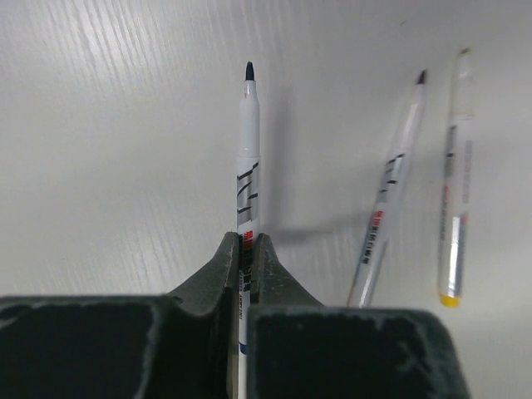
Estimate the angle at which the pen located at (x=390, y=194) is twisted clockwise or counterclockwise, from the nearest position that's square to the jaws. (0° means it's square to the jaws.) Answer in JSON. {"direction": "CW", "degrees": 13}
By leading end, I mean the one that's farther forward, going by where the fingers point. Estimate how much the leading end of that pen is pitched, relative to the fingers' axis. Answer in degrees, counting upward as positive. 55
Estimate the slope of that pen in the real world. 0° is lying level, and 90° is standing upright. 1 degree
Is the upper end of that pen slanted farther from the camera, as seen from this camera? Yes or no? No
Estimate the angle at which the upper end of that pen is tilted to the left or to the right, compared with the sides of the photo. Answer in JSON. {"direction": "right", "degrees": 16}
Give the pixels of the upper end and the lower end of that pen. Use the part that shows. (x=425, y=71) and (x=356, y=308)
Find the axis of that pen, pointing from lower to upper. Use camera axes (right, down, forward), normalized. (0.19, -0.95, -0.24)
